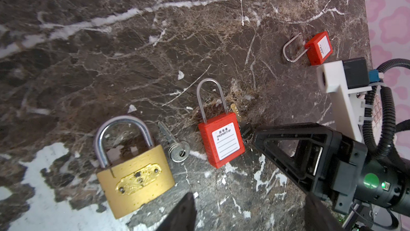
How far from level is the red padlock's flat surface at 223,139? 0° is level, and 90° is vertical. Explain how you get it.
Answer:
Normal (right, down, forward): (0.39, 0.05, -0.92)
Up: (0.39, 0.05, -0.92)
Result: 0 degrees
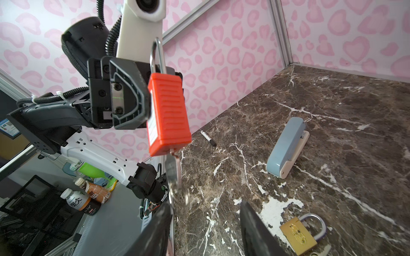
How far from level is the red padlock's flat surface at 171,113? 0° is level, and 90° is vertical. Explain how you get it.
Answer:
Normal (right, down, forward): (0.41, -0.31, -0.86)
Up: (-0.51, -0.70, -0.51)
Result: 64 degrees
